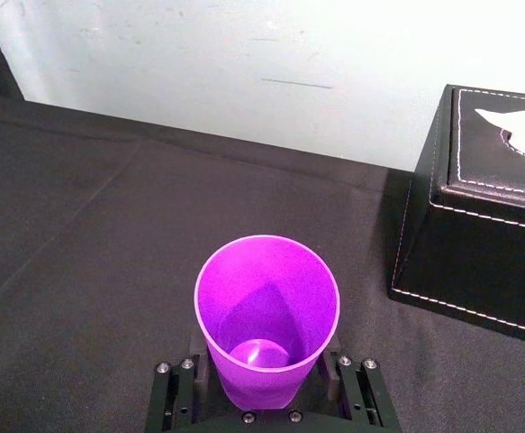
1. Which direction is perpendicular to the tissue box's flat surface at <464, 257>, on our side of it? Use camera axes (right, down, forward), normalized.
[-0.37, 0.65, -0.67]
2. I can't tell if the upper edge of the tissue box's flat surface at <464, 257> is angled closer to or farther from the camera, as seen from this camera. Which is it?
Closer to the camera
